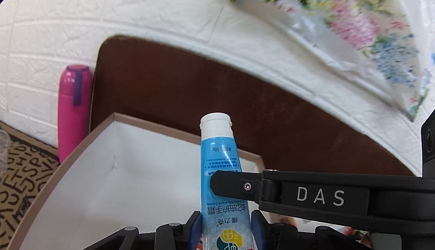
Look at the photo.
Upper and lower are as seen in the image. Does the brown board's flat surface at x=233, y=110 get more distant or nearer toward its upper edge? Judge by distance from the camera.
Nearer
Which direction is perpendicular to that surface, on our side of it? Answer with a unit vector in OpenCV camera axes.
[-0.03, 0.36, -0.93]
